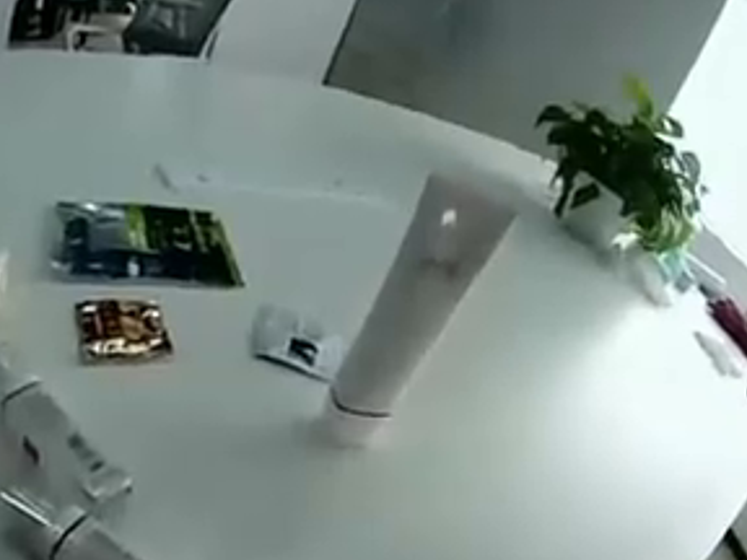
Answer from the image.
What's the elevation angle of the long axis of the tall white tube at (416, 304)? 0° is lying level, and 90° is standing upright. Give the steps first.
Ends: upper (483, 186); lower (345, 420)
Axis, lower to upper (right, down, forward): (0.42, -0.80, -0.42)
Up: (0.41, -0.79, -0.46)
Result: 87 degrees
